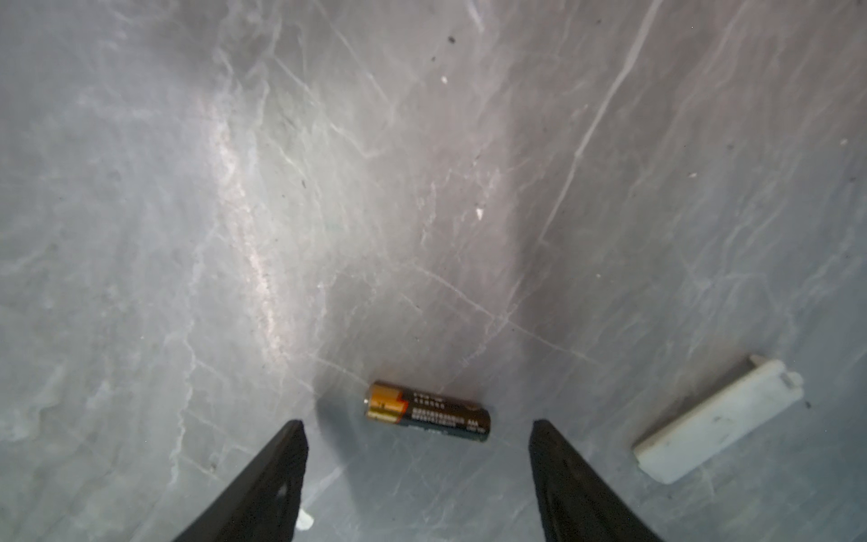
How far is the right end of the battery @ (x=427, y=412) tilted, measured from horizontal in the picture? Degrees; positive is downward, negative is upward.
14

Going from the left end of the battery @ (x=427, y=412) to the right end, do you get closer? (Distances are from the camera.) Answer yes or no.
No.

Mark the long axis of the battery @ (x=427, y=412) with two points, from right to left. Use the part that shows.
(x=490, y=427) and (x=366, y=397)

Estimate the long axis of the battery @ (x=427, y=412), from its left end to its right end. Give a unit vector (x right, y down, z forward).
[0.94, 0.28, 0.18]

